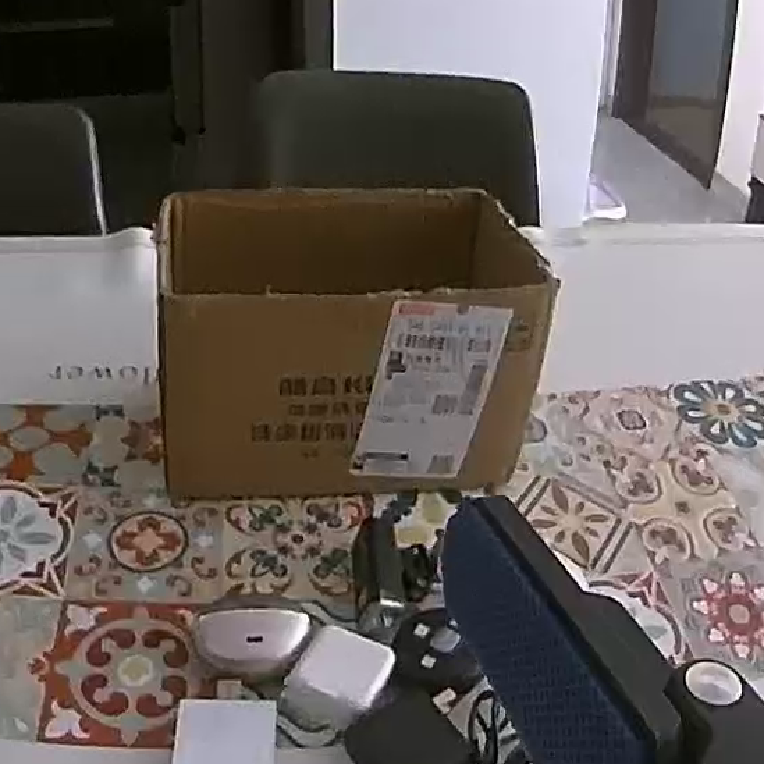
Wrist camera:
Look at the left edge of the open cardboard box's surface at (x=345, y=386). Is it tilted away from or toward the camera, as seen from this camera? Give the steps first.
Normal (right, down, forward): x=0.18, y=0.59, z=-0.79
Result: Toward the camera
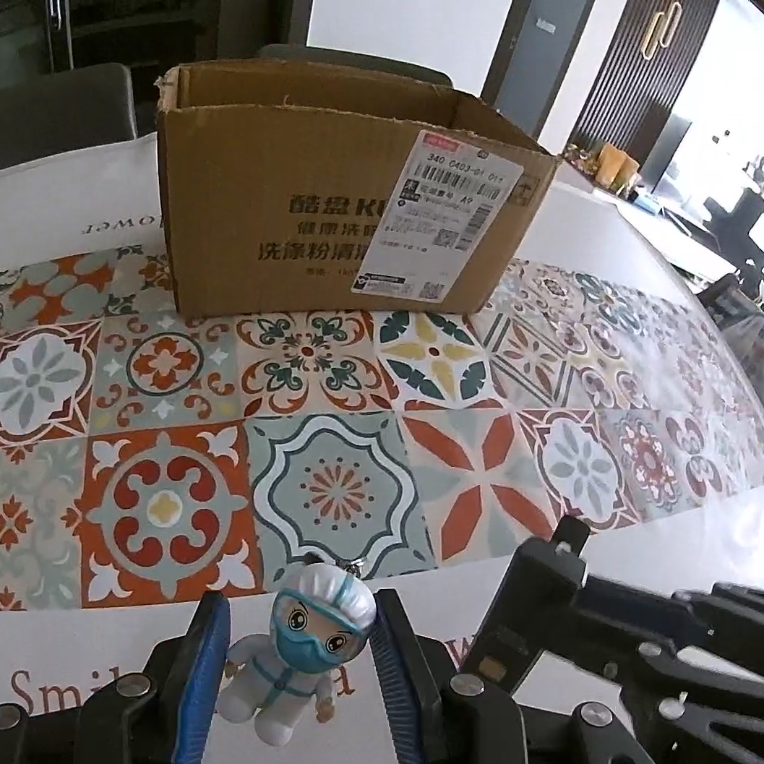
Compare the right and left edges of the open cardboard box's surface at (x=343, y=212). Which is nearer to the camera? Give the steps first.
Normal (right, down, forward): x=0.25, y=0.80, z=-0.55
Result: The left edge
